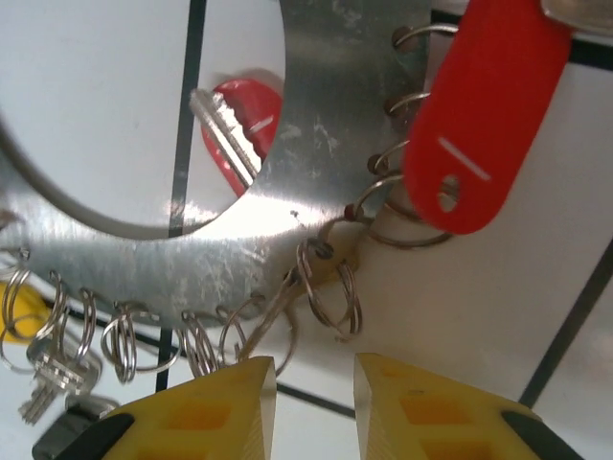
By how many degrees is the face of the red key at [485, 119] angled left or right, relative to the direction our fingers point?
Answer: right by 16 degrees
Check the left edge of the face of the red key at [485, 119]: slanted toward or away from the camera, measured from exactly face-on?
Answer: toward the camera
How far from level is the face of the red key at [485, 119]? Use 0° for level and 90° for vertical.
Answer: 28 degrees
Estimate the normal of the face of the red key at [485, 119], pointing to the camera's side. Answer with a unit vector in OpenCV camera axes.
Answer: (0.26, 0.22, -0.94)
